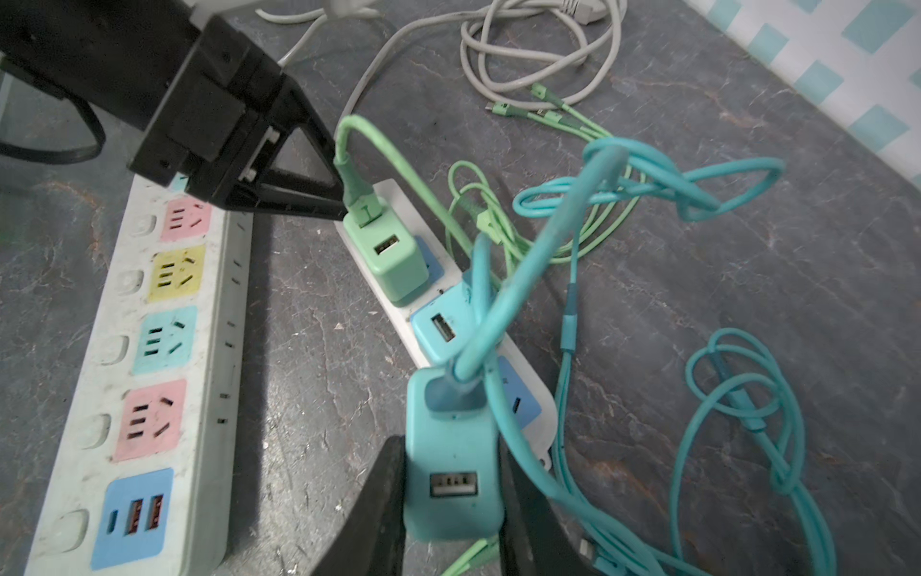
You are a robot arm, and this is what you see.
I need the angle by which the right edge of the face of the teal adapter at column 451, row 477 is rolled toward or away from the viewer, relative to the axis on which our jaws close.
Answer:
1 degree toward
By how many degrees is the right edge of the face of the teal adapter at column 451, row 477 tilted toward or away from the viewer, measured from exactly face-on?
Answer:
0 degrees
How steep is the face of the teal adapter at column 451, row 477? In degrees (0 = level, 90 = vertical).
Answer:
6 degrees
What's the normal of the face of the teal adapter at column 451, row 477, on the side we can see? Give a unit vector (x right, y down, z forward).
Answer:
[0.02, -0.30, -0.95]
